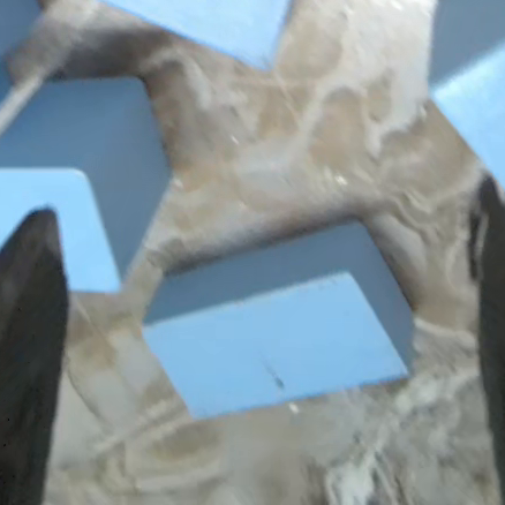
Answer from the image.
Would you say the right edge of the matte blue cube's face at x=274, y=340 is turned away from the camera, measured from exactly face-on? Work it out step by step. Normal (right, down, forward): (-0.27, 0.68, -0.68)
Result: no
